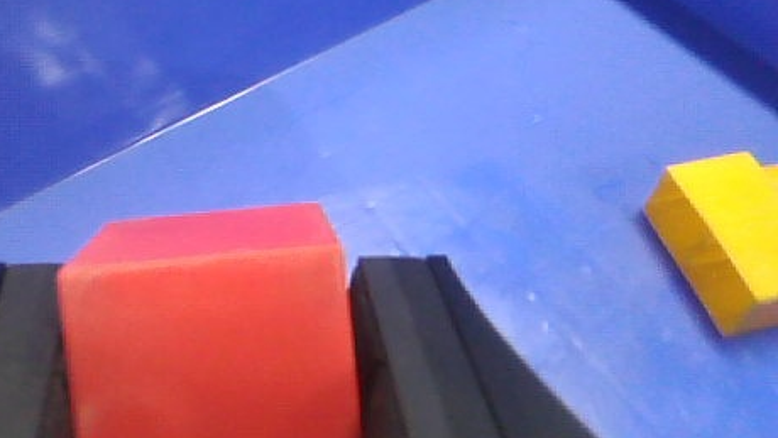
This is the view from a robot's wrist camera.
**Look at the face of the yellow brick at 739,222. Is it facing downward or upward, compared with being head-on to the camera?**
up

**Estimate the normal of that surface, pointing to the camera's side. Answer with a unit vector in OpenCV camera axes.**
[0.06, -0.53, -0.84]

